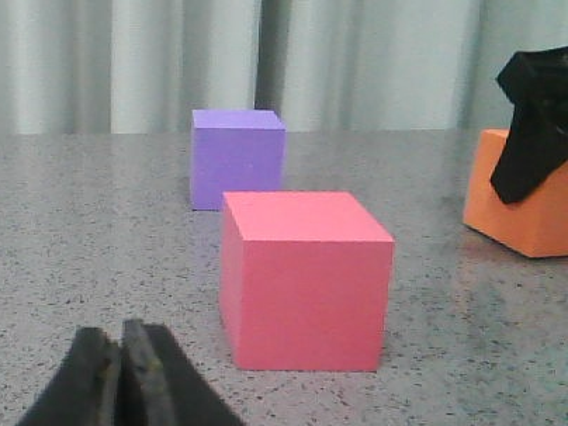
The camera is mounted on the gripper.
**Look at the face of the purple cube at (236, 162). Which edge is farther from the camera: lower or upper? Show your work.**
Normal (right, down, forward): (0.17, 0.36, -0.92)
Result: lower

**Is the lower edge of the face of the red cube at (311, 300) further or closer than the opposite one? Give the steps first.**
Normal (right, down, forward): (0.19, 0.35, -0.92)
Result: further

